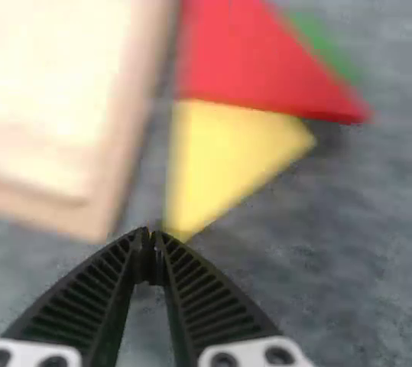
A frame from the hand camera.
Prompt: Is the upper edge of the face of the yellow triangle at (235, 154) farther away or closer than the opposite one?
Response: farther away

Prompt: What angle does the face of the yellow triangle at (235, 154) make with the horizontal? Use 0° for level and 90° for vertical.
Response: 3°

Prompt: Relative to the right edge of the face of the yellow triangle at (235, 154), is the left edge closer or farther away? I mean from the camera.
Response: closer

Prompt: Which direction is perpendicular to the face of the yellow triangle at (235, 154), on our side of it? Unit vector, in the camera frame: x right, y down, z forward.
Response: x=0.11, y=-0.19, z=-0.97

